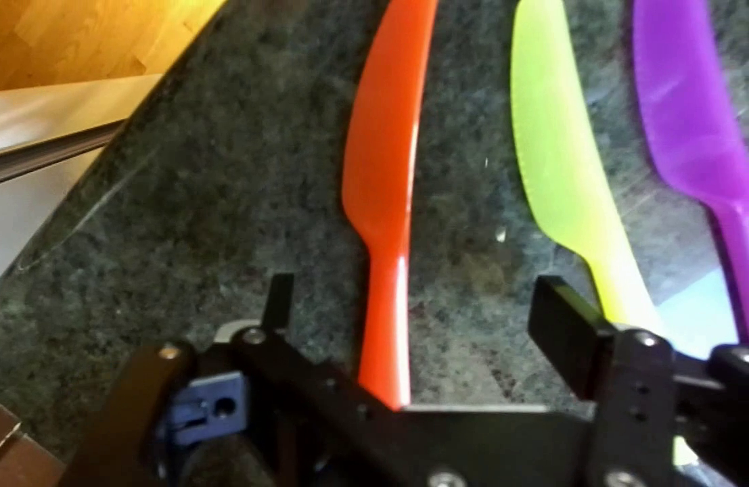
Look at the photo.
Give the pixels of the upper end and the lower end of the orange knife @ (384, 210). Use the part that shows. (386, 0) and (383, 408)
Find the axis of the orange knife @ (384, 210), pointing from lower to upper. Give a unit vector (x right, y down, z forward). (0.00, -0.95, -0.32)
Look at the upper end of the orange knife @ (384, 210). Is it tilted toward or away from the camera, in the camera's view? toward
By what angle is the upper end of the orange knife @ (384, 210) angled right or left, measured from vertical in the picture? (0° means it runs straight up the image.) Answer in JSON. {"direction": "none", "degrees": 0}
